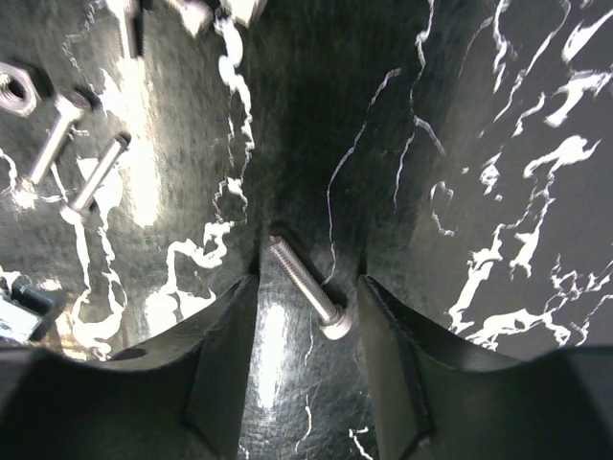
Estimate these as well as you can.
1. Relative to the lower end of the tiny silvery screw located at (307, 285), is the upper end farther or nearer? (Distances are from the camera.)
Nearer
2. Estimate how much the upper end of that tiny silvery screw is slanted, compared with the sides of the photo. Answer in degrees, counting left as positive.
37
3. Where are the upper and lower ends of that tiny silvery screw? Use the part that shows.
(270, 237) and (345, 334)
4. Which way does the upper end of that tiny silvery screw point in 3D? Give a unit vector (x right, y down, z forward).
[-0.55, -0.77, -0.33]
